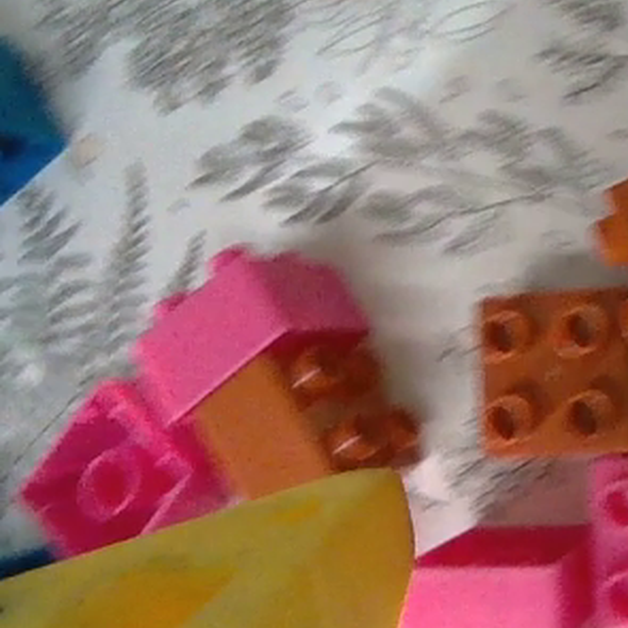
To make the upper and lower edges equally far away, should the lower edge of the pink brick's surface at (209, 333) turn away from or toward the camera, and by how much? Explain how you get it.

Normal (right, down, forward): [-0.58, -0.03, -0.81]
Result: turn it away from the camera by 2 deg

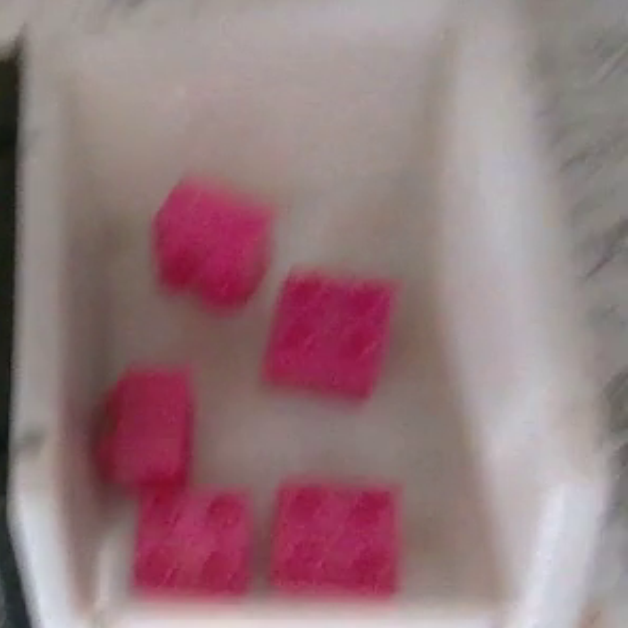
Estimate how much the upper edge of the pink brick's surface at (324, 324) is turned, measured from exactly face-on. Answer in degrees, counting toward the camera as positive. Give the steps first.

Normal (right, down, forward): [0.06, -0.43, -0.90]
Result: -25

